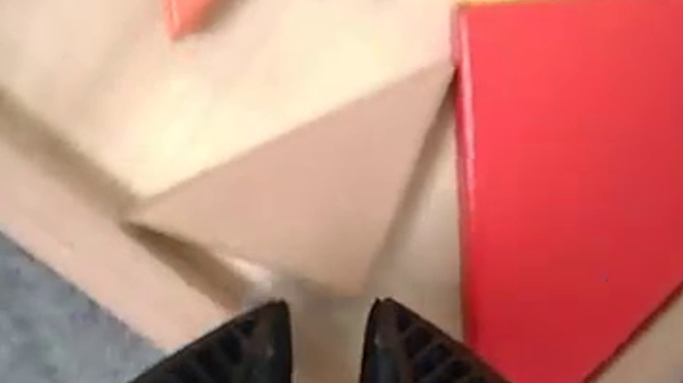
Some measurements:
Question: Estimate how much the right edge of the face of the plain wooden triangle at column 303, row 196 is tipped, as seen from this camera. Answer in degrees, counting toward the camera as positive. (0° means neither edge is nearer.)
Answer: -2

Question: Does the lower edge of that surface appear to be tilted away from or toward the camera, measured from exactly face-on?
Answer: Away.

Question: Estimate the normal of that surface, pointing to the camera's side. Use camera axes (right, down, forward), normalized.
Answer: [0.07, 0.20, -0.98]

